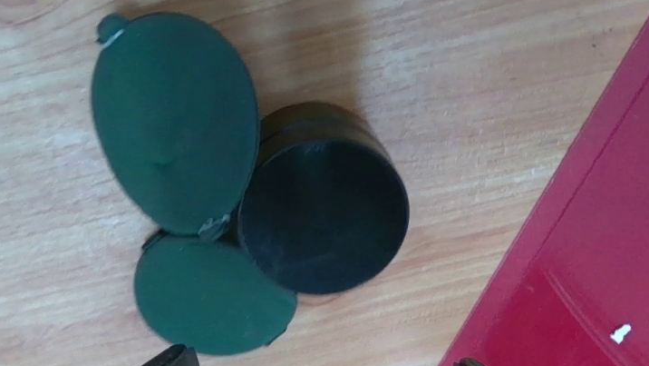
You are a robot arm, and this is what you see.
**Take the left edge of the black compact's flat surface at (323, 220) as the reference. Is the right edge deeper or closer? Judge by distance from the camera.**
deeper

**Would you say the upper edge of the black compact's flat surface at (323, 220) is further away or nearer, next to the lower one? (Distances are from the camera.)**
nearer

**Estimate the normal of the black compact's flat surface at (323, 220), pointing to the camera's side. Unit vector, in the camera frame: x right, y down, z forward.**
[0.17, 0.29, -0.94]

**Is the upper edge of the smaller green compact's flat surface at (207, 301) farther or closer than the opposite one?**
closer

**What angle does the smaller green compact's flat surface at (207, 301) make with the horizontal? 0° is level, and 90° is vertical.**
6°

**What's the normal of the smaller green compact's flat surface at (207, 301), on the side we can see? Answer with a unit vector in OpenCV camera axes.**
[0.04, 0.43, -0.90]

